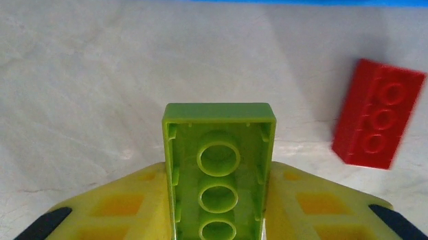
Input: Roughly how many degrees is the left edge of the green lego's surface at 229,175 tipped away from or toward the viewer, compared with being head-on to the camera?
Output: 4° toward
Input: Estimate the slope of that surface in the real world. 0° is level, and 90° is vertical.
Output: 4°
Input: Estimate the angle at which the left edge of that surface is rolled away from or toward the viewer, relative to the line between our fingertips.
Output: 1° toward
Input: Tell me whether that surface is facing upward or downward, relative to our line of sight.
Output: down
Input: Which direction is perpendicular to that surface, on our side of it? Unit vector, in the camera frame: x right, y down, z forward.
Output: [0.01, 0.45, -0.89]
